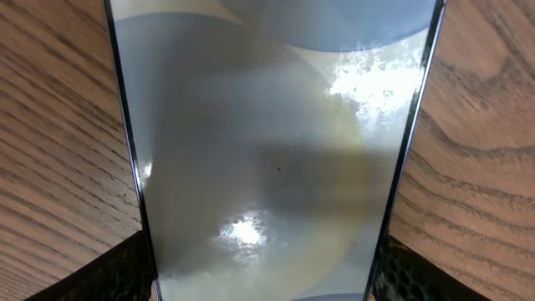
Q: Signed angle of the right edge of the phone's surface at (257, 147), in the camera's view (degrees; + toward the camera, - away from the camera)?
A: 3
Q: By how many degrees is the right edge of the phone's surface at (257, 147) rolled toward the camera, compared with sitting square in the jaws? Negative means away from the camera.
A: 1
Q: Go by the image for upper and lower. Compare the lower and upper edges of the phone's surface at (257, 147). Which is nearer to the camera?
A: upper
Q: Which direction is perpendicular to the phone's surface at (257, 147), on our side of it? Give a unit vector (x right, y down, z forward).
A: x=-0.02, y=0.33, z=-0.94
